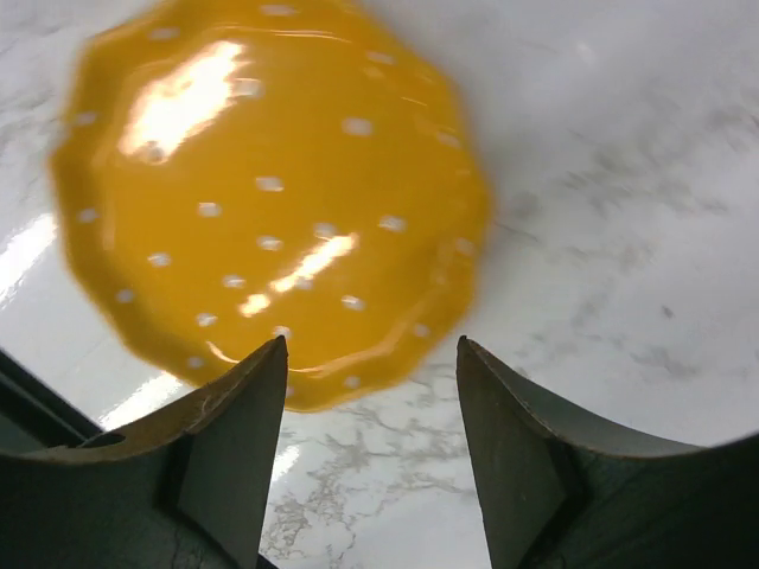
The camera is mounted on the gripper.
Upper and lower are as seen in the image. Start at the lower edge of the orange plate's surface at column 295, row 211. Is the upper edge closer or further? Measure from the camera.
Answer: closer
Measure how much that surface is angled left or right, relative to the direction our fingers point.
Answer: 3 degrees left
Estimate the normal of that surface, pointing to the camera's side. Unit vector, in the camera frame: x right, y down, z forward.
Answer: (-0.03, 0.40, -0.92)
